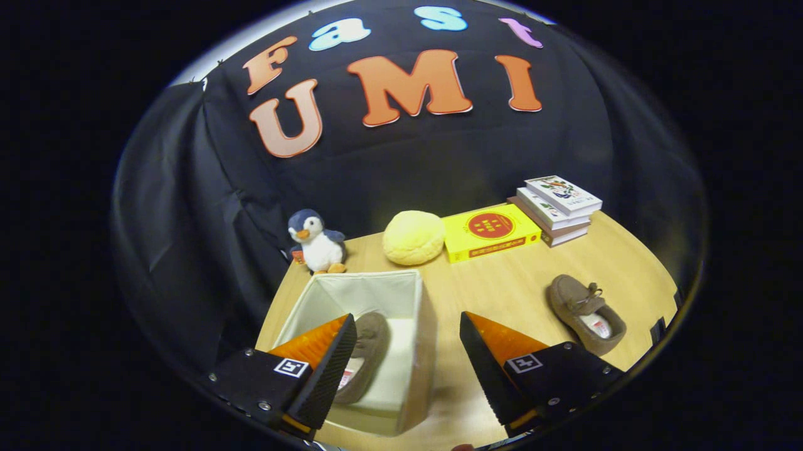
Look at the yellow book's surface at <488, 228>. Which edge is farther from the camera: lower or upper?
upper

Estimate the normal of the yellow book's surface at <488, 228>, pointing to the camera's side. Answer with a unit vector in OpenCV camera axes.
x=-0.24, y=-0.81, z=-0.54

